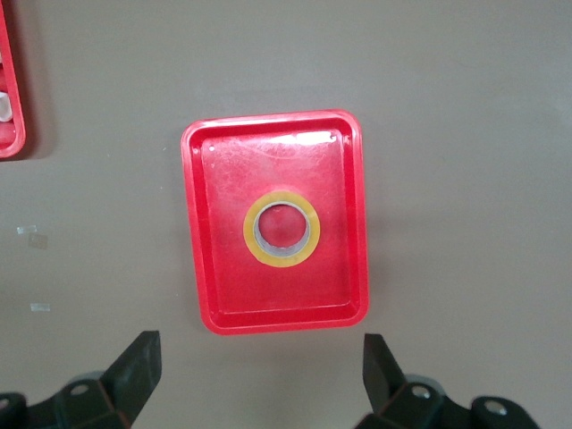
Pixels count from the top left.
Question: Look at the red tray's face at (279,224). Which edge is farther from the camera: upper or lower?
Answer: Lower

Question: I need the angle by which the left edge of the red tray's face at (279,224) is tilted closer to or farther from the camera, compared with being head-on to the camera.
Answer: Farther by 2 degrees

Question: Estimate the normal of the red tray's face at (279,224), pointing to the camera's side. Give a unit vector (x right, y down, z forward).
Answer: [-0.01, 0.14, -0.99]

